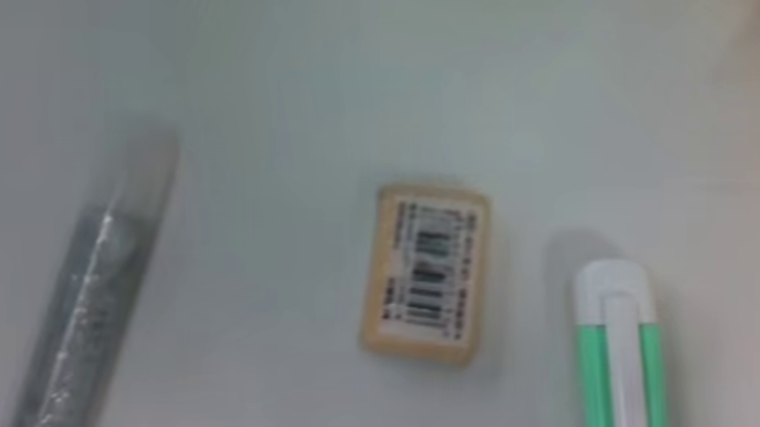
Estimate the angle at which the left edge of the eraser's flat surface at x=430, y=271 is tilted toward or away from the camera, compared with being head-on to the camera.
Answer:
0 degrees
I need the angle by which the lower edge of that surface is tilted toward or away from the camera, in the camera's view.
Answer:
toward the camera by 2 degrees
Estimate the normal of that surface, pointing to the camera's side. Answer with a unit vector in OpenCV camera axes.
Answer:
(-0.06, -0.09, -0.99)
